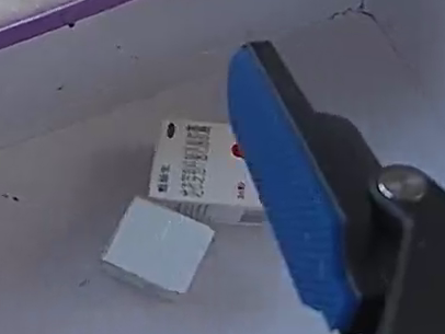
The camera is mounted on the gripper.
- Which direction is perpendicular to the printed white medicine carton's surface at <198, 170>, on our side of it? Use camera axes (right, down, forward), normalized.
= x=0.15, y=-0.35, z=-0.93
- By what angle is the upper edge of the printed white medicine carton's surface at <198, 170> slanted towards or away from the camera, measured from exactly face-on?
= 20 degrees away from the camera
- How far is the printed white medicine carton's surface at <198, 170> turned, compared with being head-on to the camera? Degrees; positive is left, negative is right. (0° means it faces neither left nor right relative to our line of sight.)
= -7
